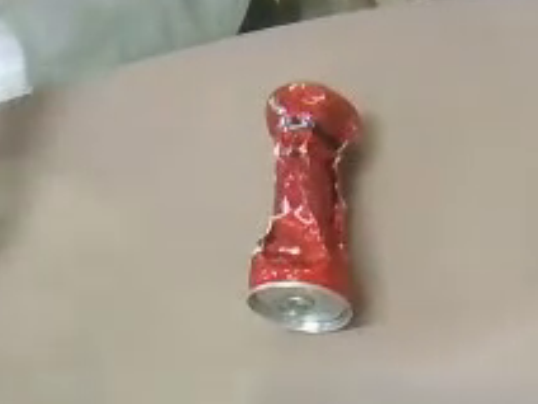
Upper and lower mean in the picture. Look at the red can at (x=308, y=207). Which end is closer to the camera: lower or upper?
the lower end
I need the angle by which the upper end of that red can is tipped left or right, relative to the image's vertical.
4 degrees right
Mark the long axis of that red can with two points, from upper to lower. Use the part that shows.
(x=315, y=84) and (x=297, y=329)
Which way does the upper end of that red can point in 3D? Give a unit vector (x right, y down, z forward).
(0.10, -0.87, 0.49)
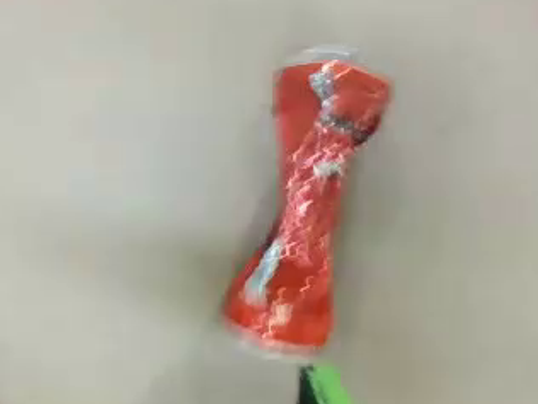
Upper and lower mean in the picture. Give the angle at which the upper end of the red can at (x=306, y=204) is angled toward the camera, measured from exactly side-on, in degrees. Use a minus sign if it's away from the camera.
4
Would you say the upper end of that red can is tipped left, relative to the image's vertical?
nope
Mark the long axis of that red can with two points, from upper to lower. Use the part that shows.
(x=333, y=57) and (x=273, y=350)
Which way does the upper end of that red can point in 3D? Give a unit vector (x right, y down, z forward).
(0.20, -0.98, -0.07)
